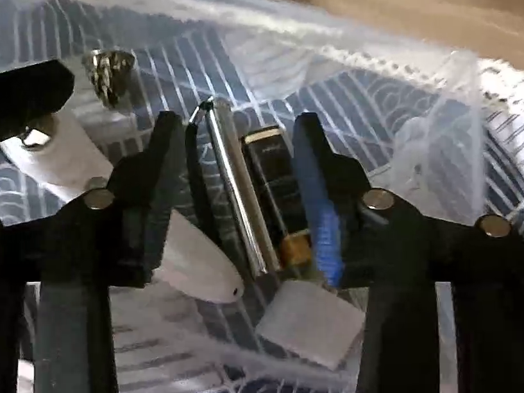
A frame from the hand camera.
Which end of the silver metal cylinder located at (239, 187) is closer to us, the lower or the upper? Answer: Lower.
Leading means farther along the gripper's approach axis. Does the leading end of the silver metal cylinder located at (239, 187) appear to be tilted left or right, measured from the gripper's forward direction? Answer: Left.
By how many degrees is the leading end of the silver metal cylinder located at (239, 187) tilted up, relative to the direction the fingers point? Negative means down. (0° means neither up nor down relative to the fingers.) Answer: 33
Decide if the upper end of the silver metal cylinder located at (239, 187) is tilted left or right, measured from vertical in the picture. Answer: Left.
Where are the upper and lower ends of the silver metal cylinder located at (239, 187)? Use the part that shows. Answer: (213, 98) and (267, 274)
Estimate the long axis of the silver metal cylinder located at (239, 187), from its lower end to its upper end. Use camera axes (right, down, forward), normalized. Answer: x=-0.30, y=-0.91, z=0.28
